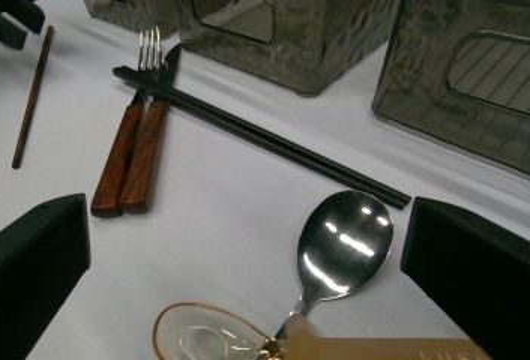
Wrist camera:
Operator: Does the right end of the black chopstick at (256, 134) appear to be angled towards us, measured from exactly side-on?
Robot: Yep
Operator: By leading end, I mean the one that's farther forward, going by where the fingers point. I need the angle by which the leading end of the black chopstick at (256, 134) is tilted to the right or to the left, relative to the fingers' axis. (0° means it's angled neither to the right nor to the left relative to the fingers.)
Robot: Left by 50°
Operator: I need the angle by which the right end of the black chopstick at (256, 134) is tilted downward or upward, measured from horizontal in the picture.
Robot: Down by 25°
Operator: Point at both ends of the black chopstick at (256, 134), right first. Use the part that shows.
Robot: (407, 205) and (113, 68)
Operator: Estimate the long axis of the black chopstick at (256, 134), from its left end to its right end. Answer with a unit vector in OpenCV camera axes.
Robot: [0.81, 0.45, -0.37]
